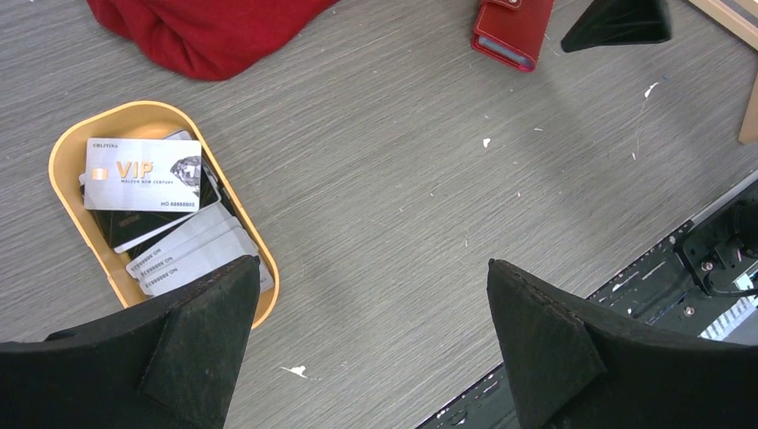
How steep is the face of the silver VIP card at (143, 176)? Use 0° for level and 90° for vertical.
13°.
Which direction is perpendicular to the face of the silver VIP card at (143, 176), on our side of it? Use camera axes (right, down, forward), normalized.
x=0.03, y=-0.04, z=-1.00
